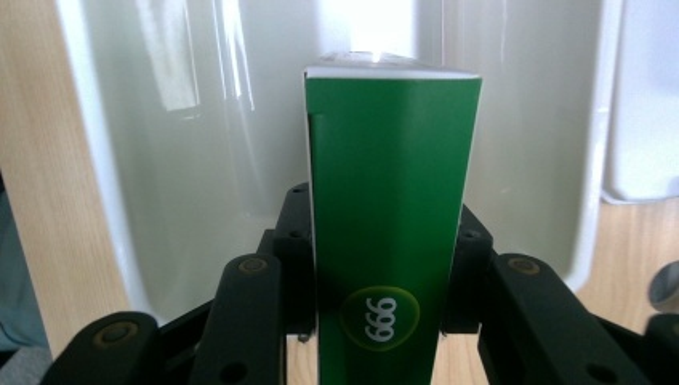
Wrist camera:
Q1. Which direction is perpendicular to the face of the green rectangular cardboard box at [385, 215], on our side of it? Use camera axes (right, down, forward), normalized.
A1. (-0.01, 0.35, -0.94)

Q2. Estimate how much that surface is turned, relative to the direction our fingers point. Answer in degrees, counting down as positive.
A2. 3

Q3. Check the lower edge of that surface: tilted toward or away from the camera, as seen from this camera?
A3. away

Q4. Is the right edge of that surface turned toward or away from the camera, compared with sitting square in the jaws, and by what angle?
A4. toward by 1°

